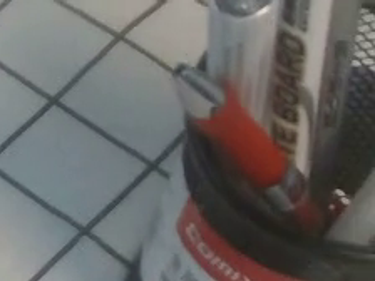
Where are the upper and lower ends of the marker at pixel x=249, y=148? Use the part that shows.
x=176, y=67 and x=322, y=230
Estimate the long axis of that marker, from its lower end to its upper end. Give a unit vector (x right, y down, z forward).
[-0.62, -0.69, -0.37]
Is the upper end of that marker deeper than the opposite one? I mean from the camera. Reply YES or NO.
NO
